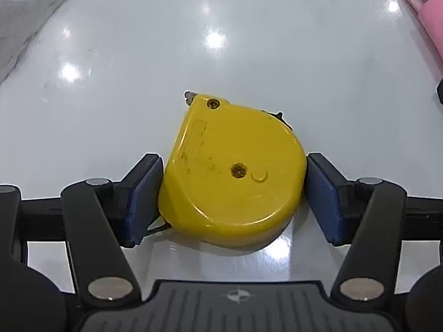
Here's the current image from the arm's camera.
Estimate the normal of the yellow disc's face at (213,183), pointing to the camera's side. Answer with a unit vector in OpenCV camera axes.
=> (0.00, -0.43, -0.90)
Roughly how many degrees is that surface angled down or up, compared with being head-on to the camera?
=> up by 23 degrees
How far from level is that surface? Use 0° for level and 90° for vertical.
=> 3 degrees
